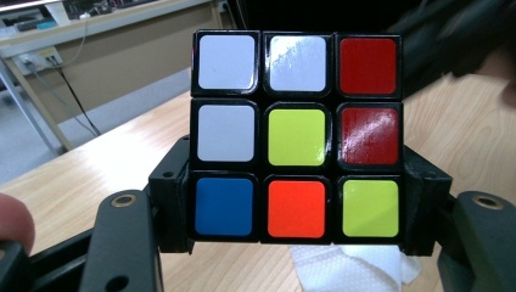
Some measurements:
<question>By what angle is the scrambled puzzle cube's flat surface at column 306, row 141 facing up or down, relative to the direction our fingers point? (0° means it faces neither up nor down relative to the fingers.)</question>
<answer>up by 16°</answer>
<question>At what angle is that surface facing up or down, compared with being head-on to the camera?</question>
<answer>down by 1°</answer>
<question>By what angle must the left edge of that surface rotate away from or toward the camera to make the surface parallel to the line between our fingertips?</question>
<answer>turn it toward the camera by 1°</answer>
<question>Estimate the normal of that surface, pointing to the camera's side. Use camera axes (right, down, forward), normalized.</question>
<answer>x=-0.01, y=0.03, z=-1.00</answer>
